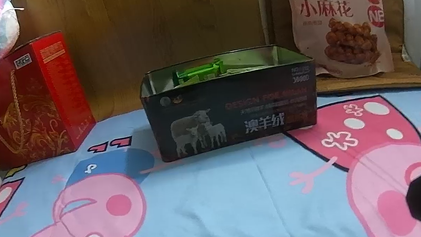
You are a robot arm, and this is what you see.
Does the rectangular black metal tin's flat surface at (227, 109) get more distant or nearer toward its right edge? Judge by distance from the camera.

more distant

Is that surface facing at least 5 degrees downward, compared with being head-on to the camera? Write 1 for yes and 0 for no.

1

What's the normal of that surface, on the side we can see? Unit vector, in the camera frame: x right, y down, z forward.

(0.19, 0.38, -0.91)

